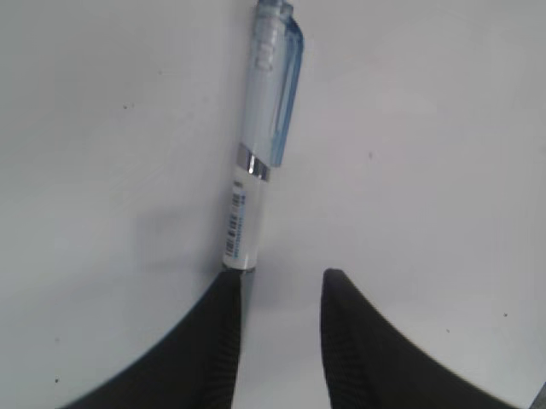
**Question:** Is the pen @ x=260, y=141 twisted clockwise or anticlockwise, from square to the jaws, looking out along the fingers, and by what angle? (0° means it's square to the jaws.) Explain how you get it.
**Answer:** Ends: upper x=288, y=1; lower x=234, y=270
Axis, lower to upper (right, down, forward): x=0.20, y=-0.95, z=-0.24
Fingers: x=0.01, y=-0.39, z=0.92
Result: 11° clockwise

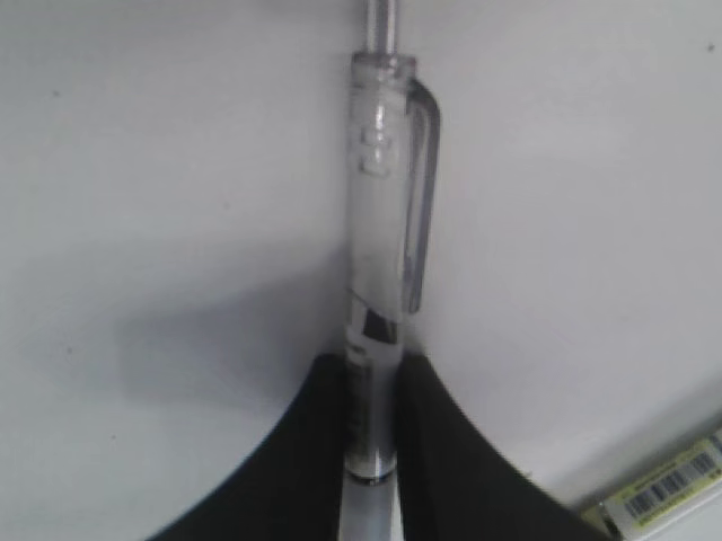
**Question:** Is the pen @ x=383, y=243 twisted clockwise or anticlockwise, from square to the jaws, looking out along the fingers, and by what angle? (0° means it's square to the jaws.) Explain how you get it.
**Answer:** Ends: upper x=401, y=0; lower x=365, y=482
Axis, lower to upper (right, down, forward): x=0.06, y=-0.94, z=-0.34
Fingers: x=0.01, y=-0.39, z=0.92
Result: 3° clockwise

